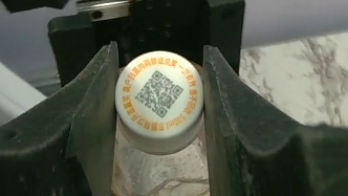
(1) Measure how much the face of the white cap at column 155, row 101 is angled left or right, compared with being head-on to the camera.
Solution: left by 8 degrees
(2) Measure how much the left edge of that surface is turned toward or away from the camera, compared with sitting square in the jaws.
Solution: away by 3 degrees
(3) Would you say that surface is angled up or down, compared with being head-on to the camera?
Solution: up
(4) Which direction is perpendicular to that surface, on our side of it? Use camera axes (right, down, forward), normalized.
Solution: [-0.09, -0.36, -0.93]
